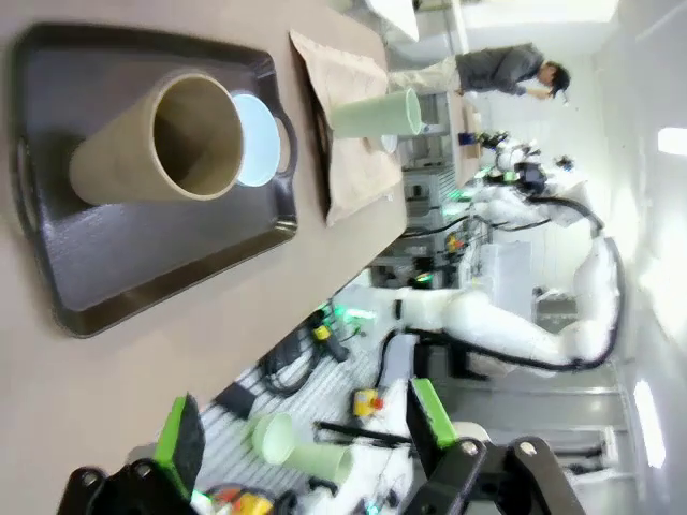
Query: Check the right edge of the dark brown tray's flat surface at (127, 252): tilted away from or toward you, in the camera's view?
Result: away from me
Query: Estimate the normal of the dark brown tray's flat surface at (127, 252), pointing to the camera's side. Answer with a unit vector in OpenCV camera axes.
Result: (0.89, 0.01, -0.45)
